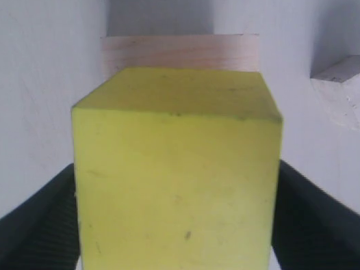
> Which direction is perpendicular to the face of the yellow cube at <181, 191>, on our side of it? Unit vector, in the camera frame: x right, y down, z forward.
(-0.10, 0.38, -0.92)
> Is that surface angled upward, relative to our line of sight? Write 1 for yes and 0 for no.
0
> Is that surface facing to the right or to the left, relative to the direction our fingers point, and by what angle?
8° to the left
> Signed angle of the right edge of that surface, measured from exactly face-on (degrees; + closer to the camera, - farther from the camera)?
7
